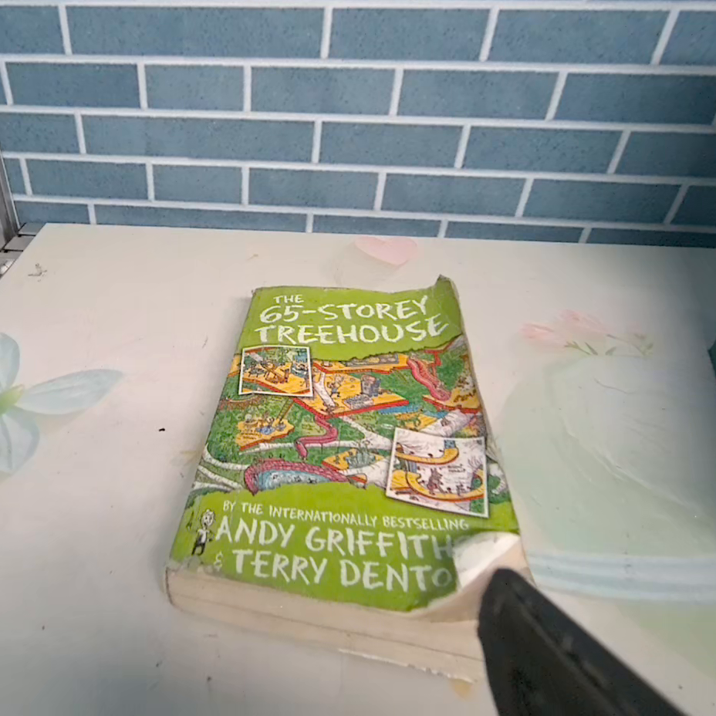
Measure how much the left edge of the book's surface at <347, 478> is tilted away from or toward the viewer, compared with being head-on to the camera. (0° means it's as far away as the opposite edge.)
toward by 4 degrees
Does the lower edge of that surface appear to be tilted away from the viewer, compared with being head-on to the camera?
nope
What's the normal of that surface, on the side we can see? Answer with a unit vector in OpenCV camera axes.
[0.06, -0.78, -0.62]
